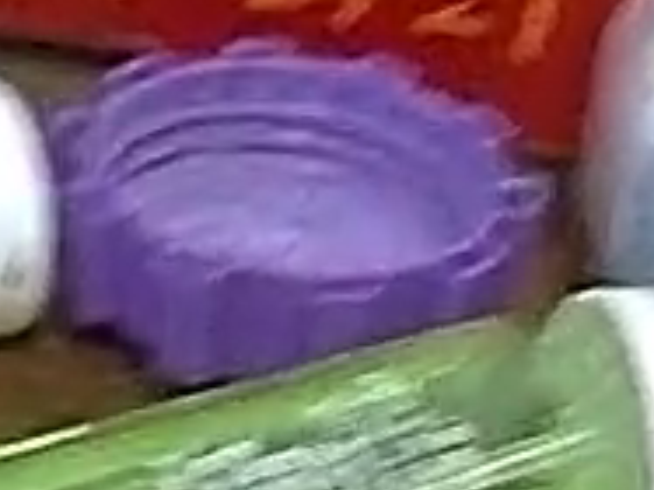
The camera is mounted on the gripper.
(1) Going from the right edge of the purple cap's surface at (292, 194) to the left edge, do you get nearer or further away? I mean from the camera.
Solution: nearer
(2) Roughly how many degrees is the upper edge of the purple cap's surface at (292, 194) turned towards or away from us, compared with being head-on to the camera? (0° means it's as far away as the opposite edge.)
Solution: away by 55 degrees
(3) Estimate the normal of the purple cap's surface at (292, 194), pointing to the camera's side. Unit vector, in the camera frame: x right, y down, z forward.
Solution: x=0.12, y=-0.80, z=-0.59
